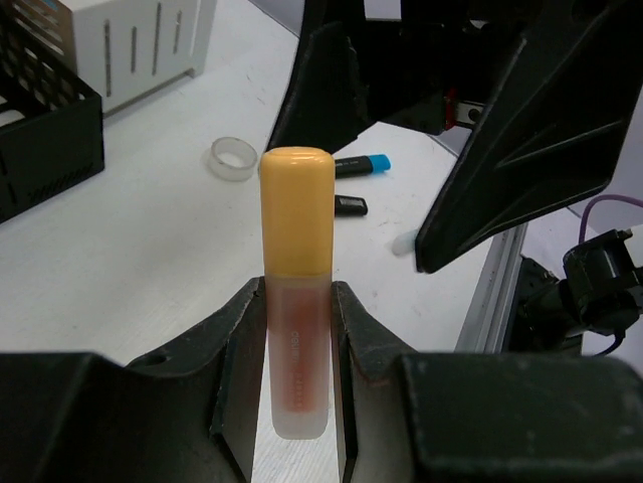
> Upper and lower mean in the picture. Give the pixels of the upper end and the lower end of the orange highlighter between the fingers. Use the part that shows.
291,147 and 302,438
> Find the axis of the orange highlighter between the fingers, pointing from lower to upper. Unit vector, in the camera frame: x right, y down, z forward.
[-0.01, -0.91, -0.41]
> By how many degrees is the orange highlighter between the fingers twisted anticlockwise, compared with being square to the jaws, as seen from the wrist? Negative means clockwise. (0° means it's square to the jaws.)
1
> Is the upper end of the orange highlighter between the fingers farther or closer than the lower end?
closer
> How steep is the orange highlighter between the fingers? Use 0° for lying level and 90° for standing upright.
51°
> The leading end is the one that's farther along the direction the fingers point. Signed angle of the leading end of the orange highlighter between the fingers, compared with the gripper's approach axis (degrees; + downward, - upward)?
-64
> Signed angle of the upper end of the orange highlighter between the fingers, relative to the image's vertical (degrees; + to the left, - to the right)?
2
